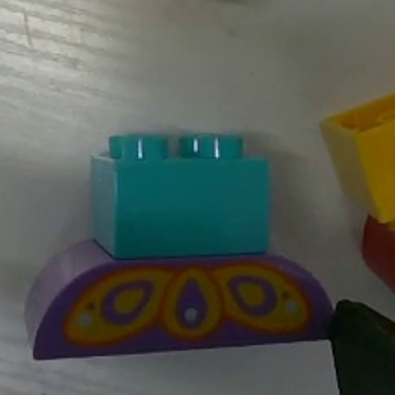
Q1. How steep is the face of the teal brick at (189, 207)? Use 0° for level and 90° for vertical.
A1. 12 degrees

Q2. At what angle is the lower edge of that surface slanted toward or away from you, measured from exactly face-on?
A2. away by 5 degrees

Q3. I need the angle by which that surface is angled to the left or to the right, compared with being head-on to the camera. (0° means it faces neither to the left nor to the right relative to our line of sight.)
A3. right by 12 degrees

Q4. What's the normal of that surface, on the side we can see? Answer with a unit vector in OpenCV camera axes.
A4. (0.21, 0.07, -0.97)

